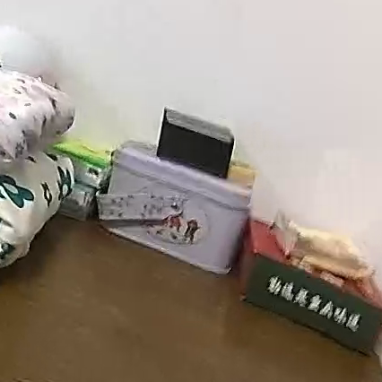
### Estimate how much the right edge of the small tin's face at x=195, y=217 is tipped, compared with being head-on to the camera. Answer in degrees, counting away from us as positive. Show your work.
Normal (right, down, forward): [0.03, 0.11, -0.99]
Result: 2

